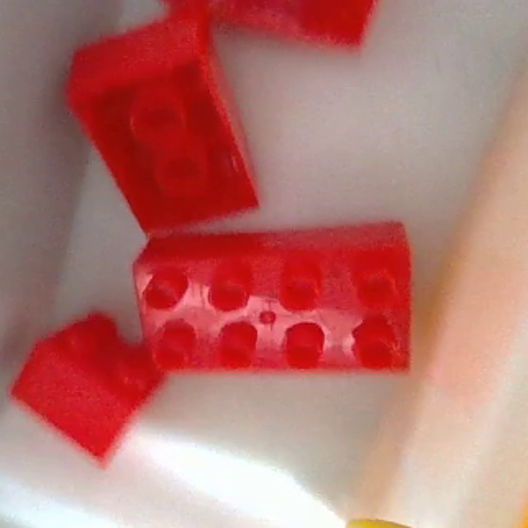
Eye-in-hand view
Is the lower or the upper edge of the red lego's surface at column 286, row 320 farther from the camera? the lower edge
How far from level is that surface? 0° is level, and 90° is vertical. 4 degrees
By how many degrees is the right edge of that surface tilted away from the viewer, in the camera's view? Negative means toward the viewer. -2
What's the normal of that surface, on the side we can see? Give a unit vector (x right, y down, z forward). x=-0.06, y=0.10, z=-0.99
